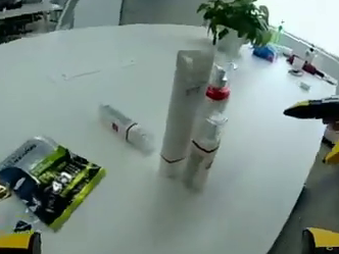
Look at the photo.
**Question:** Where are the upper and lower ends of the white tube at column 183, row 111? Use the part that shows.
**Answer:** column 199, row 47 and column 167, row 175

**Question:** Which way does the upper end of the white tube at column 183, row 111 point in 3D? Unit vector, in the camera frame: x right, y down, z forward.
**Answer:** x=0.18, y=-0.82, z=-0.55

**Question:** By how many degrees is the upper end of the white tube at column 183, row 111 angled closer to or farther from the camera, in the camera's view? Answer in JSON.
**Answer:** {"direction": "closer", "degrees": 31}

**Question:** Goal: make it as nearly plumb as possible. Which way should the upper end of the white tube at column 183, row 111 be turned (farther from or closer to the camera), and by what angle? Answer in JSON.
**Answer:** {"turn": "closer", "degrees": 3}

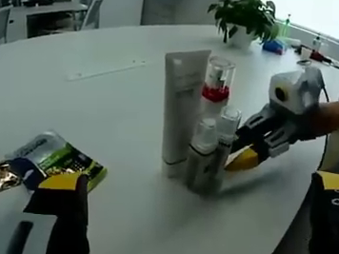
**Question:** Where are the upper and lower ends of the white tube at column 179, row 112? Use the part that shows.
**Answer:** column 188, row 47 and column 171, row 177

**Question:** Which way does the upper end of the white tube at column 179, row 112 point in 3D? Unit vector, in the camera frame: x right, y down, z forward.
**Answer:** x=0.08, y=-0.80, z=-0.59

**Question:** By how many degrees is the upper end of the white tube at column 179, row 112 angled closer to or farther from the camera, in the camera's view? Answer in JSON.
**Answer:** {"direction": "closer", "degrees": 36}

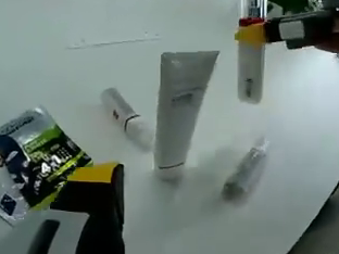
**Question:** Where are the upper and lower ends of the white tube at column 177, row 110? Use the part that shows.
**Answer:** column 191, row 44 and column 167, row 176

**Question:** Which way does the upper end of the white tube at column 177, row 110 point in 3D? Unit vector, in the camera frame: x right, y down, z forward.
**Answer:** x=0.12, y=-0.71, z=-0.69

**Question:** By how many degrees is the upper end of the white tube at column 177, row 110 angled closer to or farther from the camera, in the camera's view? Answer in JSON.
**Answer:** {"direction": "closer", "degrees": 43}

